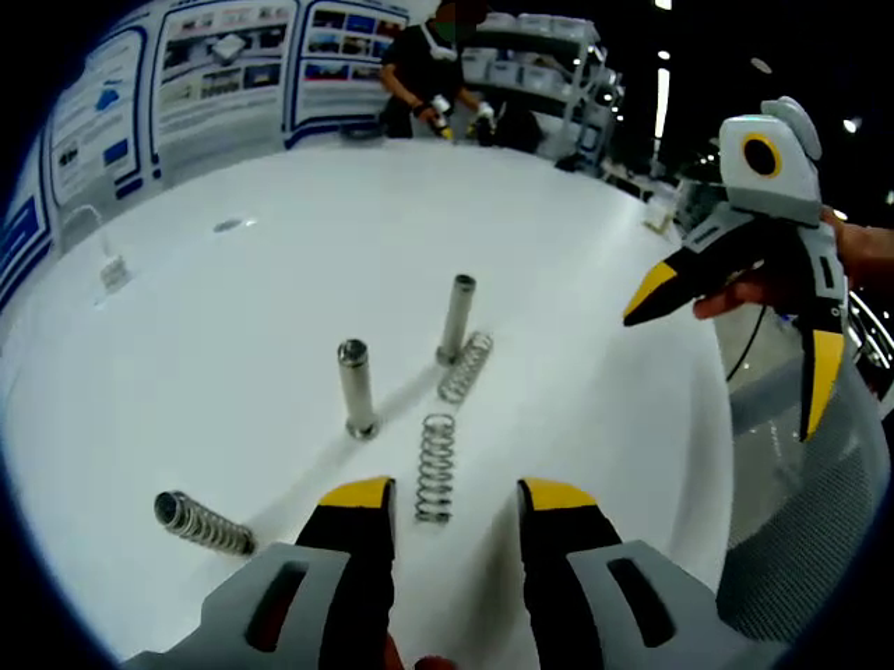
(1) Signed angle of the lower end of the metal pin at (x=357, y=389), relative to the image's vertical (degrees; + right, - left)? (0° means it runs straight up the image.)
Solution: 8
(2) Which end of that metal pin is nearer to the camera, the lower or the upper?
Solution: upper
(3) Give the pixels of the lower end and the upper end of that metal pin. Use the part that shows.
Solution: (x=365, y=439) and (x=350, y=339)
